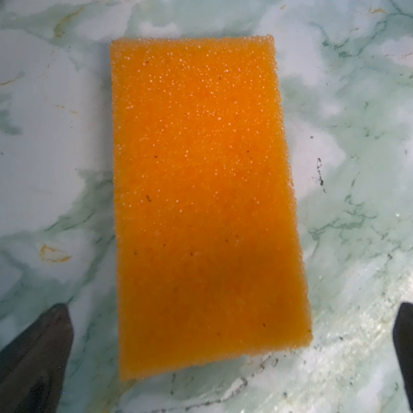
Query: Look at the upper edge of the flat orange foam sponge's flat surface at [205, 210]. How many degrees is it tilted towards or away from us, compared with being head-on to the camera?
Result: Away by 1°
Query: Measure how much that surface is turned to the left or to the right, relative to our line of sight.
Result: Right by 5°
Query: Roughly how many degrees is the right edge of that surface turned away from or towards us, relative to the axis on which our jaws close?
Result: Away by 8°
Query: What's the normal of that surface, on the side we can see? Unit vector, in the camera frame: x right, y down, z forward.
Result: x=0.08, y=-0.02, z=-1.00
